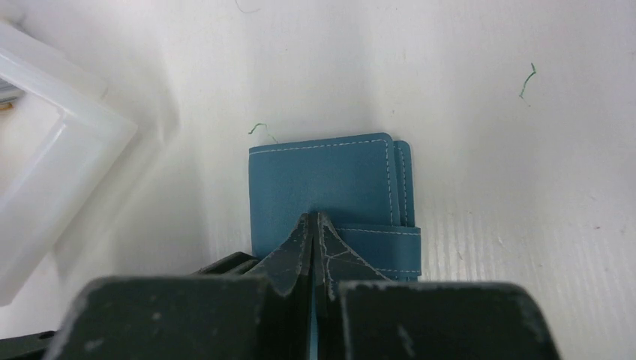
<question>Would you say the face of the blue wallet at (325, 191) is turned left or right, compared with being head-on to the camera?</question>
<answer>Left.</answer>
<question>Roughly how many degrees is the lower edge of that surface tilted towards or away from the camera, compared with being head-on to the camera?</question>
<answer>Towards by 1°.</answer>
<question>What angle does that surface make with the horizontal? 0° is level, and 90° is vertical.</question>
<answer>5°.</answer>
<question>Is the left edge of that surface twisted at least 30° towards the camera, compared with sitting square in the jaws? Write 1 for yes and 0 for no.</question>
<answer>0</answer>
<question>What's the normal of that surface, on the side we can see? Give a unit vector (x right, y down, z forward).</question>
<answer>(-0.27, -0.06, -0.96)</answer>
